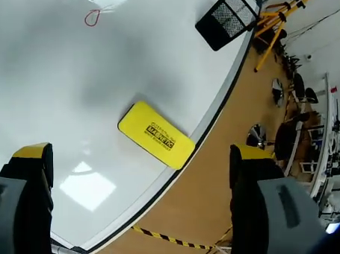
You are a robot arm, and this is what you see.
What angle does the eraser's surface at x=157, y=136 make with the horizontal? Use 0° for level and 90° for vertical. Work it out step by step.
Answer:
Normal (right, down, forward): [0.38, 0.00, -0.93]
Up: [0.40, 0.02, -0.92]
Result: 1°.
